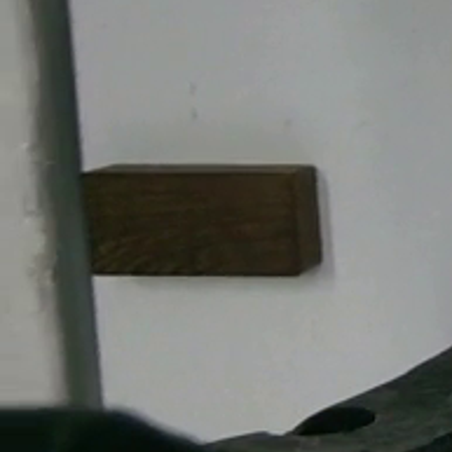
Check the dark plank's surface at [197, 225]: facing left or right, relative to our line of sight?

Left.

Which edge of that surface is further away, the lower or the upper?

The lower edge.

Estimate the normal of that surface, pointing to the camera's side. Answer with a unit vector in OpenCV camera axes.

[-0.50, 0.22, -0.84]

